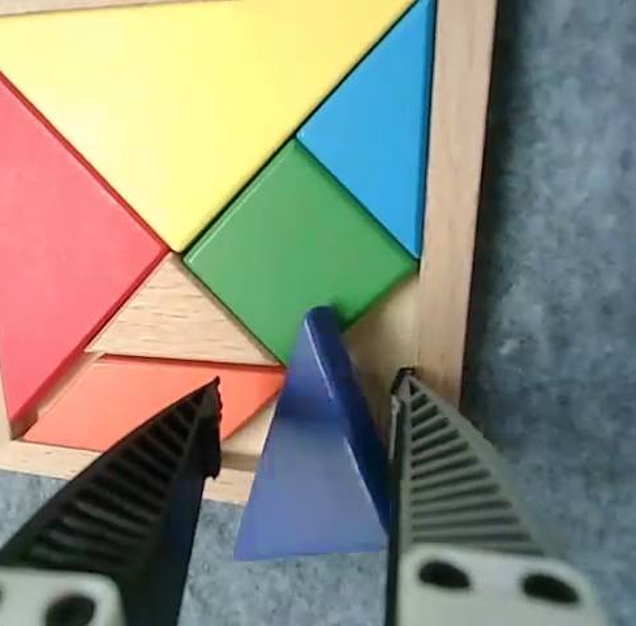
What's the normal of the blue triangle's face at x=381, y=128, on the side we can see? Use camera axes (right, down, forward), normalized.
[-0.15, 0.30, -0.94]
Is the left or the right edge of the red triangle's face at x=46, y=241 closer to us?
Right
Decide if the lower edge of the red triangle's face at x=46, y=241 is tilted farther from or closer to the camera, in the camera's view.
Farther
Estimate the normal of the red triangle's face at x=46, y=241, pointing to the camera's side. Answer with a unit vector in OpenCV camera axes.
[-0.18, 0.28, -0.94]
